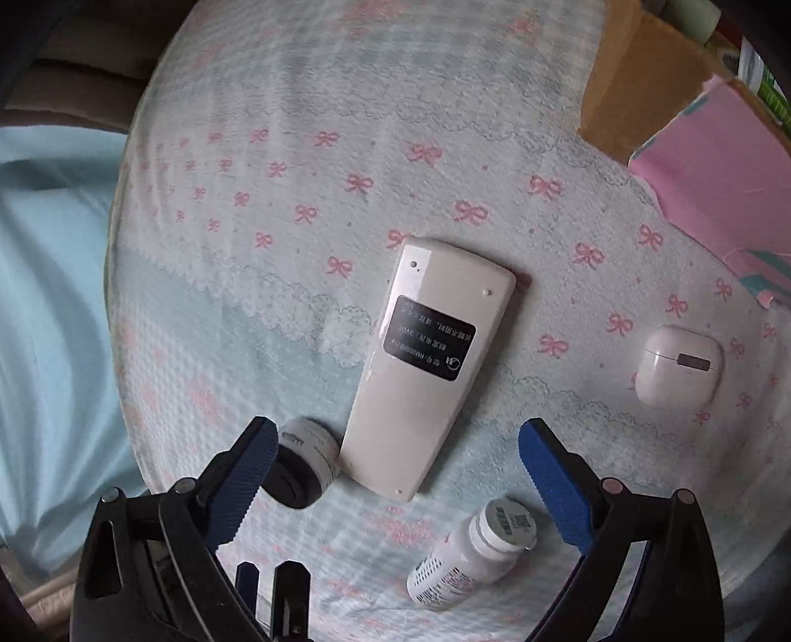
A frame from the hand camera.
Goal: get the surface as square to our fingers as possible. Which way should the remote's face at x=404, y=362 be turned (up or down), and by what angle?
Turn it 1 degree up
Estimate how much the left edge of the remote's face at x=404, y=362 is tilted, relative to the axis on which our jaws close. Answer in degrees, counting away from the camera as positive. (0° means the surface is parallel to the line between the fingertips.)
19
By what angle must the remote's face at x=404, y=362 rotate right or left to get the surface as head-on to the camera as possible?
Turn it 19 degrees right
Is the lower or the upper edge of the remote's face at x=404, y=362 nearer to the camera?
The upper edge
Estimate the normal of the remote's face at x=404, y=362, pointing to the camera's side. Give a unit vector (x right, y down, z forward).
[-0.33, 0.21, -0.92]
